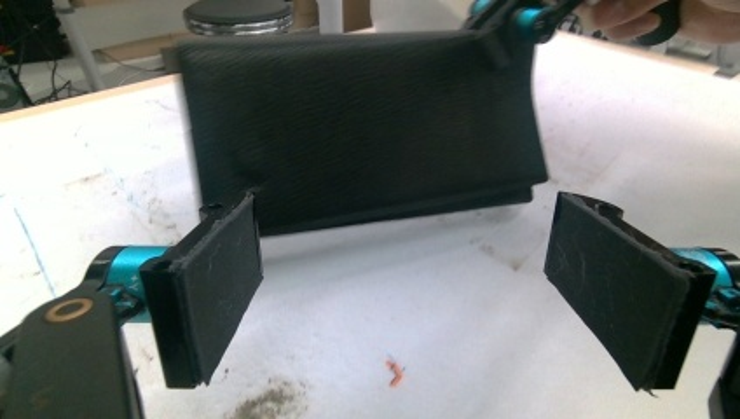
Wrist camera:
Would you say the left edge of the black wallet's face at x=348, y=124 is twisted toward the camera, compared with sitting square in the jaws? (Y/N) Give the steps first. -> Normal (right, down, forward): (0.26, 0.17, -0.95)
Line between the fingertips: (1.00, 0.00, 0.00)
Result: Y
